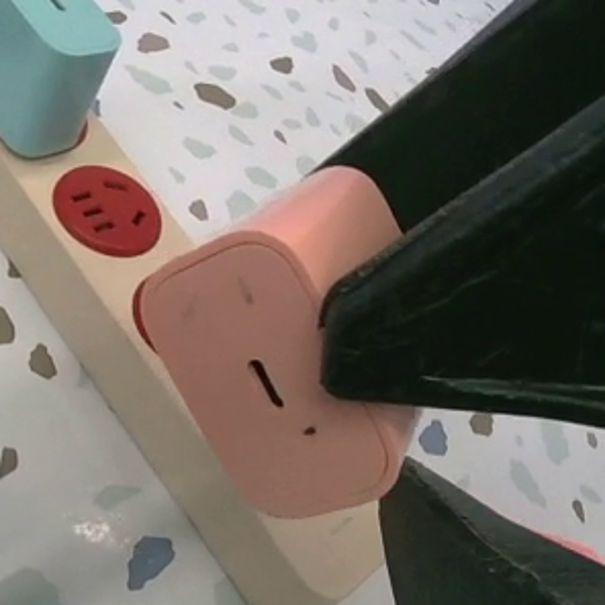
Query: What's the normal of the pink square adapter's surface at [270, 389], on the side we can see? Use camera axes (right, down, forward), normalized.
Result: x=-0.29, y=0.37, z=-0.88
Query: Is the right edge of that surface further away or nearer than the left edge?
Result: Nearer
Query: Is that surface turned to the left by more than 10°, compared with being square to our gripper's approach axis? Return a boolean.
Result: True
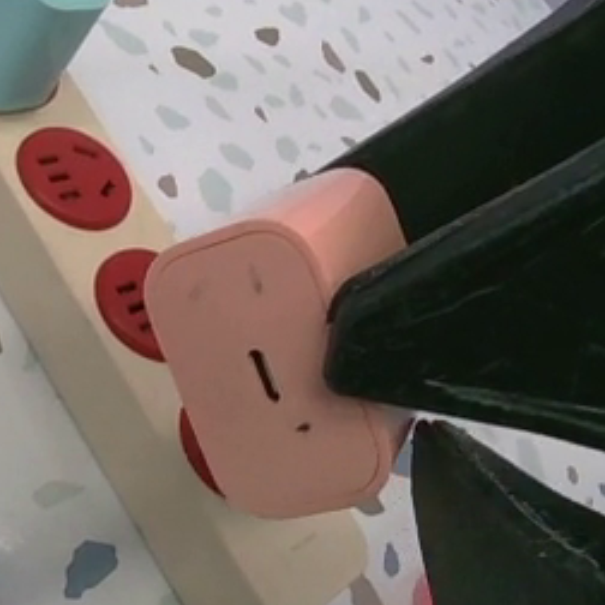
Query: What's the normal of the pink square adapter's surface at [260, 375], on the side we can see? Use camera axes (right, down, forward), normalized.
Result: x=-0.28, y=0.32, z=-0.90
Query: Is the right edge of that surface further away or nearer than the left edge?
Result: Nearer
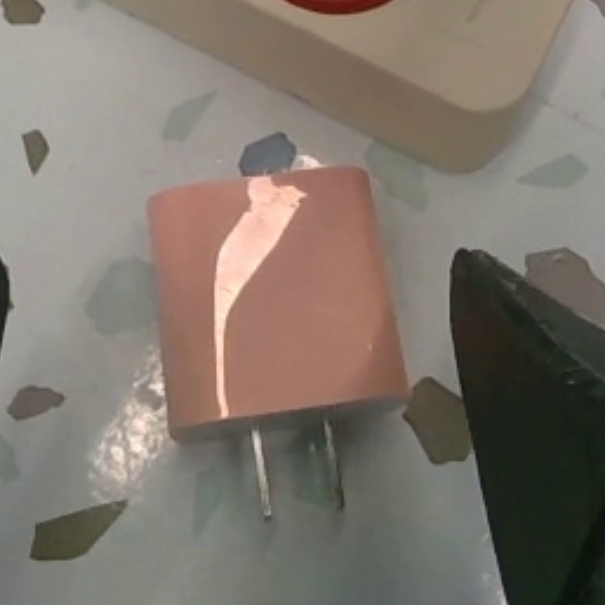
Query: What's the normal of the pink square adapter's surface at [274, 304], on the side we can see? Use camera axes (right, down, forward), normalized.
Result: x=0.03, y=-0.24, z=-0.97
